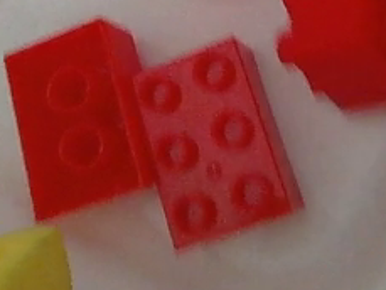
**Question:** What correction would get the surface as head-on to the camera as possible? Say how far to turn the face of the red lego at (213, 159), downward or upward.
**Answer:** 0 degrees

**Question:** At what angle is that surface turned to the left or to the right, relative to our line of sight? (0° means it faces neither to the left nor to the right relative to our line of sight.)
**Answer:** Left by 14 degrees

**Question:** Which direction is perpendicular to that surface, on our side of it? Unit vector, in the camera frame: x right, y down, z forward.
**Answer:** x=-0.27, y=-0.03, z=-0.96

